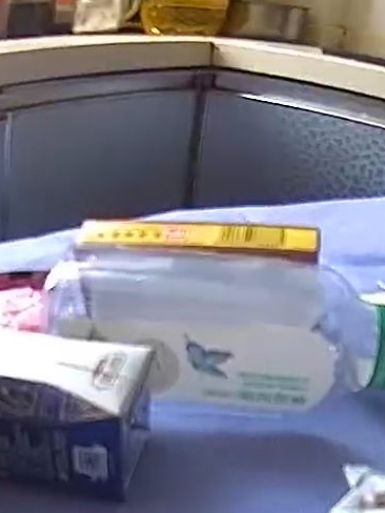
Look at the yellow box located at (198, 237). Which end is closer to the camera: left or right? Right.
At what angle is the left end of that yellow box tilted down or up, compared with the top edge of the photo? Up by 3°.
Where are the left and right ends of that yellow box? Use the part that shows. (77, 233) and (319, 246)
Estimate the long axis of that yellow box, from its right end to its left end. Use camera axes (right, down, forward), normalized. x=-0.98, y=-0.08, z=0.18
